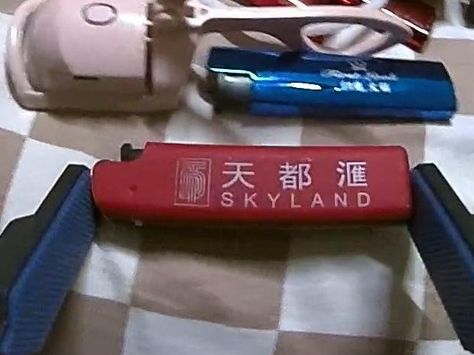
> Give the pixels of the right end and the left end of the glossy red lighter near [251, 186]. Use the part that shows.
[411, 182] and [91, 179]
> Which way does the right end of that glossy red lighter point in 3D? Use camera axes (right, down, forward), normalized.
x=1.00, y=0.01, z=-0.09
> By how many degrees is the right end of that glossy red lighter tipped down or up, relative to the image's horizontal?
0°
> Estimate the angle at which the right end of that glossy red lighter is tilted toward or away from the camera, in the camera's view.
3° toward
